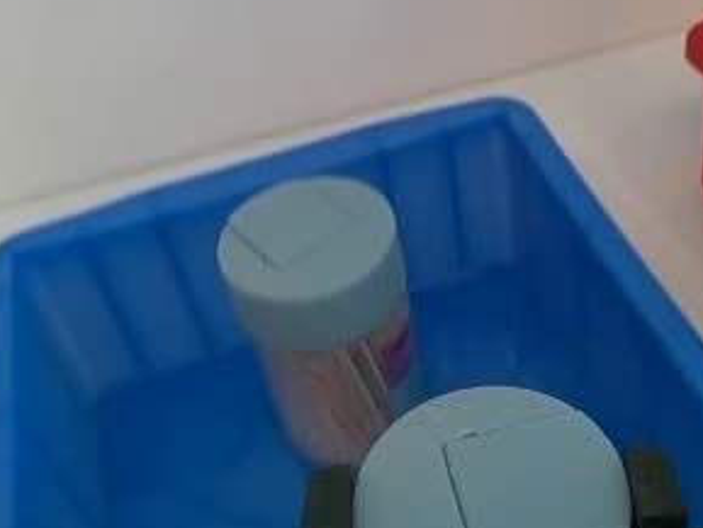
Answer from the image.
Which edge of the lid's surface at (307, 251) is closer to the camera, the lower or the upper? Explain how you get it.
Normal (right, down, forward): [-0.14, -0.69, -0.71]
Result: lower
